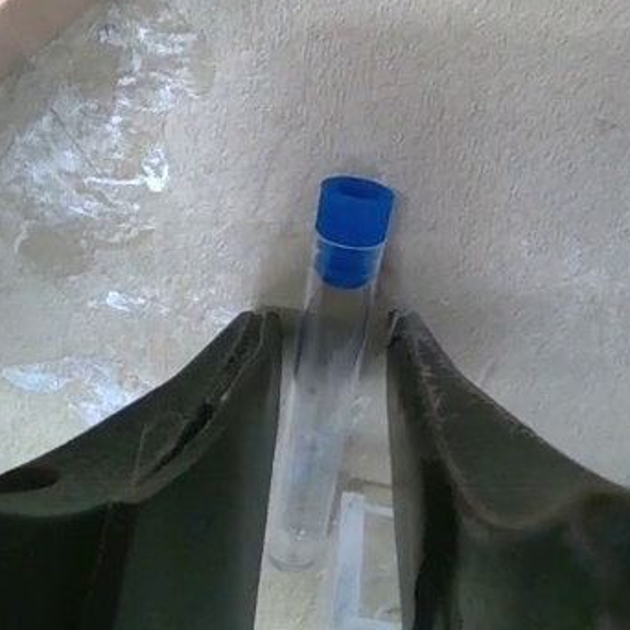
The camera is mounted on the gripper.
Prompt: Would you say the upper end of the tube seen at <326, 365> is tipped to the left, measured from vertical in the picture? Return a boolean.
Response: false

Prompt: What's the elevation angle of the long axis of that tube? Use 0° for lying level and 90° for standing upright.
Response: 5 deg

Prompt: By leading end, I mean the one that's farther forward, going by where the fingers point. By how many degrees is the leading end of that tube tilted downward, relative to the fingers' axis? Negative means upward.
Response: -67

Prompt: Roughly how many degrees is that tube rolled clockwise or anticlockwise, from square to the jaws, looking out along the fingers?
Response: 10 deg clockwise

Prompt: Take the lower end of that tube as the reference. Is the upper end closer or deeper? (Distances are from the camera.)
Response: closer

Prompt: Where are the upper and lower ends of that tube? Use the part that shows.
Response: <360, 178> and <289, 570>

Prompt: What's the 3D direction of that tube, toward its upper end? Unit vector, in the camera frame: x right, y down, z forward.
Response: x=0.13, y=-0.82, z=-0.56

